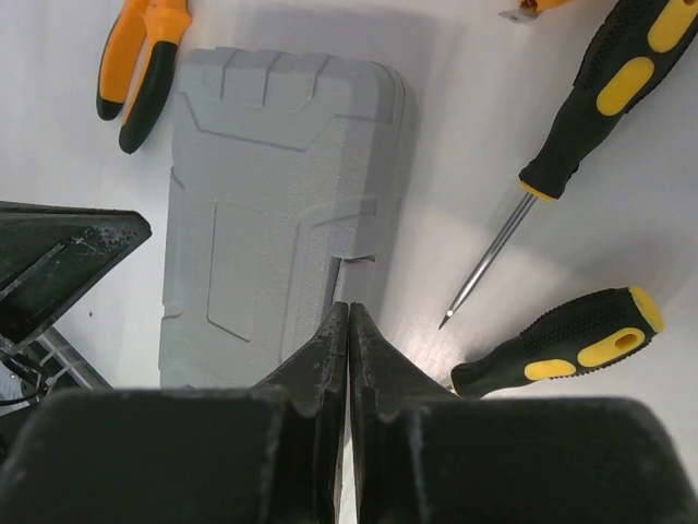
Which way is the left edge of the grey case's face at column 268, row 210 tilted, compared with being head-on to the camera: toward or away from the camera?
Away.
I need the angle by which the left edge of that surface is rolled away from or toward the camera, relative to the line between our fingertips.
31 degrees away.
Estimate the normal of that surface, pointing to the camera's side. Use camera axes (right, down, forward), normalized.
x=-0.51, y=0.14, z=-0.85
